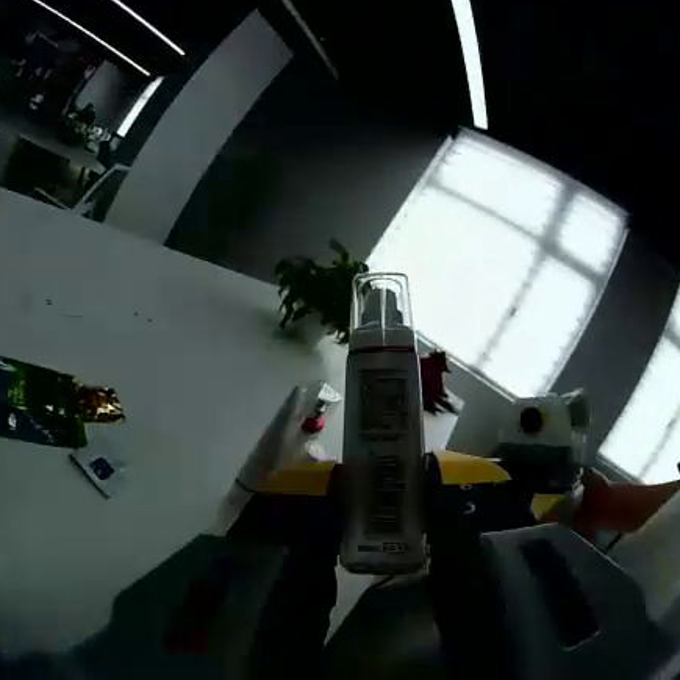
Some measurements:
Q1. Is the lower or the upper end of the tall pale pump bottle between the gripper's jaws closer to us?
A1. Lower.

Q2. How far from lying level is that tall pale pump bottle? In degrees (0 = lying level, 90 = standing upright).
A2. 43 deg.

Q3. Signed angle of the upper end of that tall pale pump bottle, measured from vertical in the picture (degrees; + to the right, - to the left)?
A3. -1

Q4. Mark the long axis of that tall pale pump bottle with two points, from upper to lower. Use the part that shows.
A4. <380, 272> and <385, 574>

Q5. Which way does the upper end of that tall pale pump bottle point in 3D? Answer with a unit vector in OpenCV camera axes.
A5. [0.04, -0.90, 0.44]

